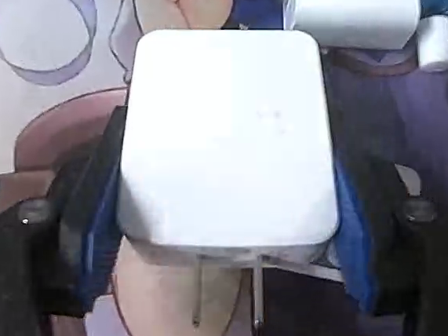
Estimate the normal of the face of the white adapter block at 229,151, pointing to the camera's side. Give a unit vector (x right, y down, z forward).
(0.00, -0.32, -0.95)

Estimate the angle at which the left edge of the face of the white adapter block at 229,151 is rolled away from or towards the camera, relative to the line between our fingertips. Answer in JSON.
{"direction": "none", "degrees": 0}

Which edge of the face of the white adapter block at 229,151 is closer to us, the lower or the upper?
The lower edge.

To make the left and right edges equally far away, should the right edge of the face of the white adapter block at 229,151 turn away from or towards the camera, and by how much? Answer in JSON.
{"turn": "towards", "degrees": 1}

